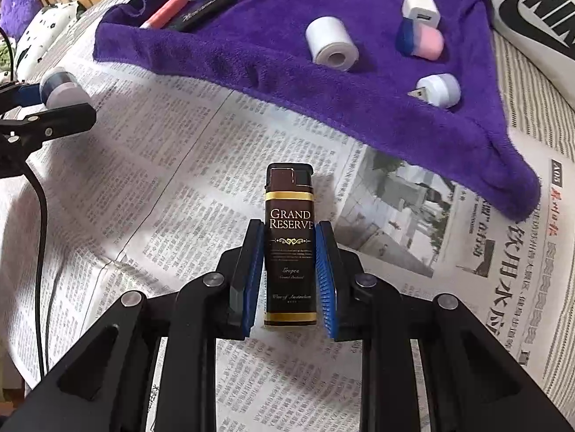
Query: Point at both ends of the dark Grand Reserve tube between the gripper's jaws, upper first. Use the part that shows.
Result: 288,162 and 292,325
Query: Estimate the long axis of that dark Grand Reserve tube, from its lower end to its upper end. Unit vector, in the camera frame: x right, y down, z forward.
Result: [-0.02, -0.97, 0.26]
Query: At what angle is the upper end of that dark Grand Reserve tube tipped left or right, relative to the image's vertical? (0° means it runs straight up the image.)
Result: 1° left
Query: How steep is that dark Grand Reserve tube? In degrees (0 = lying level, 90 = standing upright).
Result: 3°
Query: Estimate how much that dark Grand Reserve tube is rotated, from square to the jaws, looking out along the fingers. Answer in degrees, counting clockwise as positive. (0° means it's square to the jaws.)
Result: -2
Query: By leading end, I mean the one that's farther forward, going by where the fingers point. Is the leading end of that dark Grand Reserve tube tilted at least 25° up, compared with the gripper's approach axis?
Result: yes
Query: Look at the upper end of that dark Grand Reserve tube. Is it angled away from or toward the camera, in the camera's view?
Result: away from the camera
